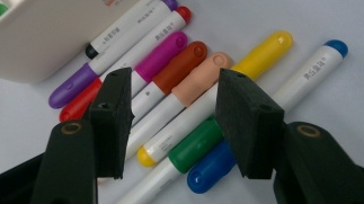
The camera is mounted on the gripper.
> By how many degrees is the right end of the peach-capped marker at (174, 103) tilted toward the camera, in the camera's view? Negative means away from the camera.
3
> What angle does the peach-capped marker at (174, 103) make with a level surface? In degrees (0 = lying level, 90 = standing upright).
1 degree
